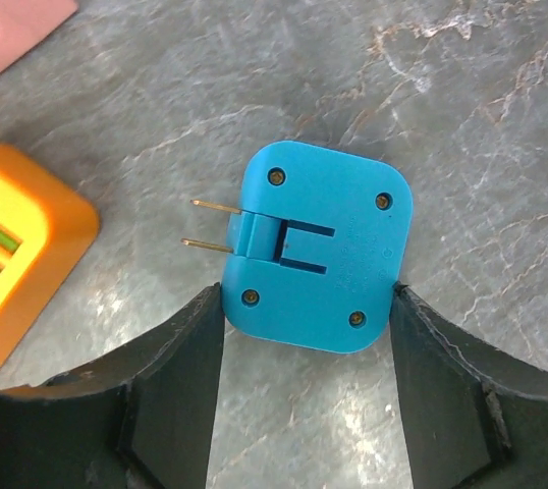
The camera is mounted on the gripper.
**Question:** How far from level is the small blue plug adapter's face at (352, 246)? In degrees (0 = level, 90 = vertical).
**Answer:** 3 degrees

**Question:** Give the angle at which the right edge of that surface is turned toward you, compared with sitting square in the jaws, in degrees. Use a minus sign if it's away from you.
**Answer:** -6

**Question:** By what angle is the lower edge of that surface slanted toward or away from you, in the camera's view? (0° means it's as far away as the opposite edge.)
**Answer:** 3 degrees away

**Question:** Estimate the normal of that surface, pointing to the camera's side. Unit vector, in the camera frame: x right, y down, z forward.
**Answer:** (0.01, 0.05, -1.00)

